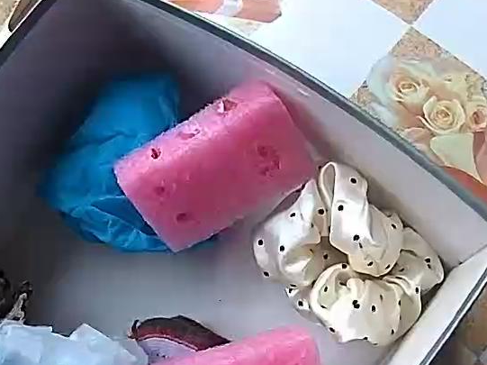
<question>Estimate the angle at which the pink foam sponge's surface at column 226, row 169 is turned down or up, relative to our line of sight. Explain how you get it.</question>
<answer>Normal (right, down, forward): (0.28, 0.47, -0.84)
Result: down by 27 deg</answer>
